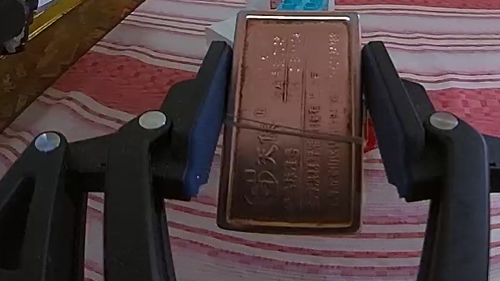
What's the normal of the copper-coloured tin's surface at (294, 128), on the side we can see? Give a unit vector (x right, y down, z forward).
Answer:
x=-0.15, y=-0.20, z=-0.97
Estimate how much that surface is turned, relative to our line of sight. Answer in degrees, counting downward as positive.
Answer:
-13
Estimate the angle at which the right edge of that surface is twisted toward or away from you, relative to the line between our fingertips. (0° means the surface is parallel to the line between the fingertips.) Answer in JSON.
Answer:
{"direction": "toward", "degrees": 3}
